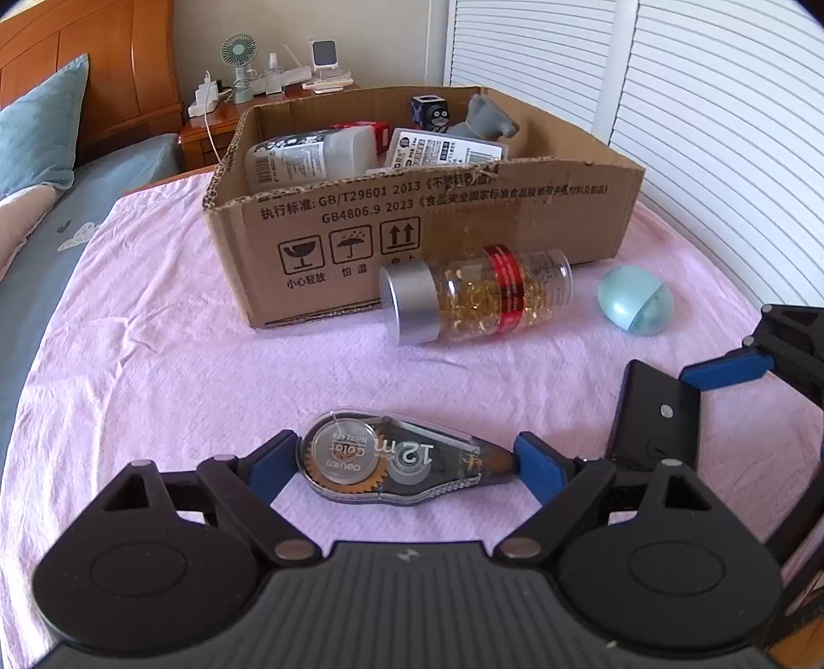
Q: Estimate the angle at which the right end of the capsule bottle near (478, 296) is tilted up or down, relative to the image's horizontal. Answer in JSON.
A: {"direction": "up", "degrees": 12}
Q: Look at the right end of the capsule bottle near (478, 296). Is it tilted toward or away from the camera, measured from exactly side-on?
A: away
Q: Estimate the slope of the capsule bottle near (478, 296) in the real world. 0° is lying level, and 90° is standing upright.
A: 5°
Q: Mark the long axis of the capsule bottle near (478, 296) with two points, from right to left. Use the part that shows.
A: (573, 277) and (384, 317)
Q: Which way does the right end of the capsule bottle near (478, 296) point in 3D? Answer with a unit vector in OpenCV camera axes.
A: x=0.97, y=-0.22, z=0.13
